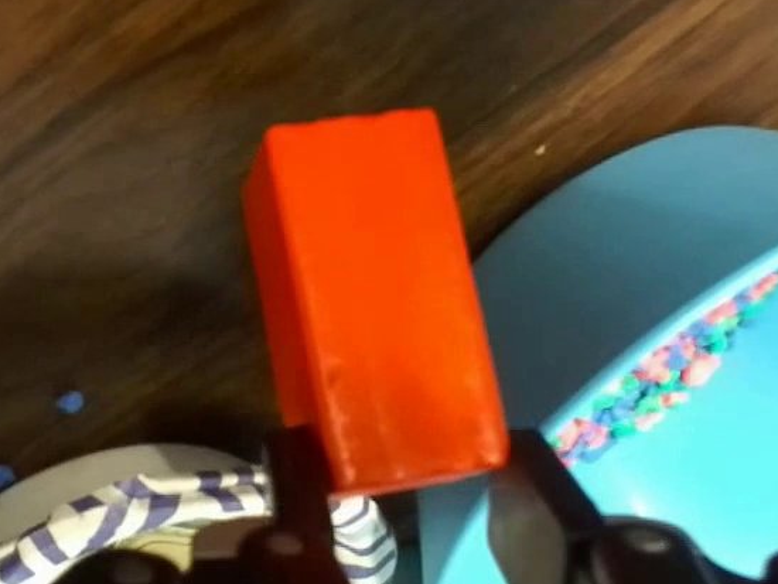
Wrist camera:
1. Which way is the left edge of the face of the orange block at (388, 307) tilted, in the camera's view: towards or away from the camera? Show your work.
Normal (right, down, forward): x=0.28, y=-0.34, z=-0.90
Result: Towards.
